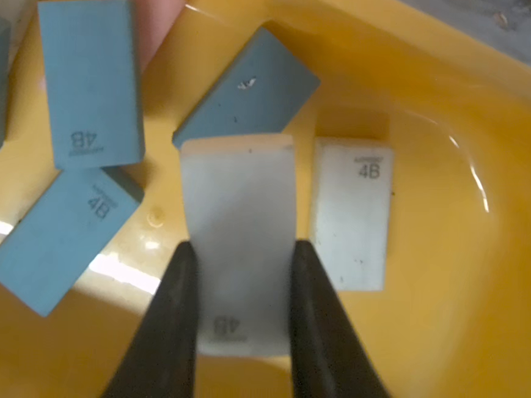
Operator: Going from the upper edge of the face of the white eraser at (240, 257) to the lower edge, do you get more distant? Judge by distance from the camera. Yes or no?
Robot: yes
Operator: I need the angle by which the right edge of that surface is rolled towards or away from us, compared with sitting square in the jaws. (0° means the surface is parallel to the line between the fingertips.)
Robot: 3 degrees towards
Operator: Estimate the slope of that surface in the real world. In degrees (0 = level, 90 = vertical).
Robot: 7 degrees
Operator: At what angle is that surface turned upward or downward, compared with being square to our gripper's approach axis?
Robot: 24 degrees up
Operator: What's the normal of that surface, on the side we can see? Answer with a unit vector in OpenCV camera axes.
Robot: (-0.01, 0.40, -0.92)
